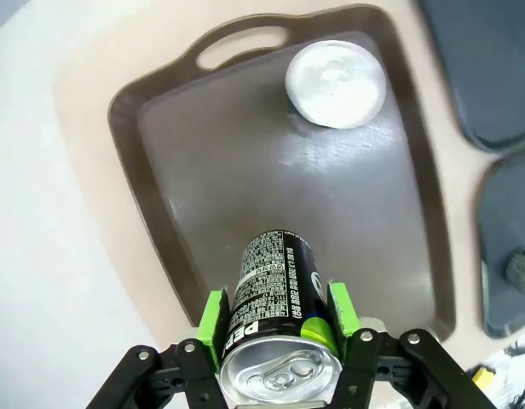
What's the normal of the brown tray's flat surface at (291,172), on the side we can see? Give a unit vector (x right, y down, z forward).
(-0.06, 0.23, -0.97)
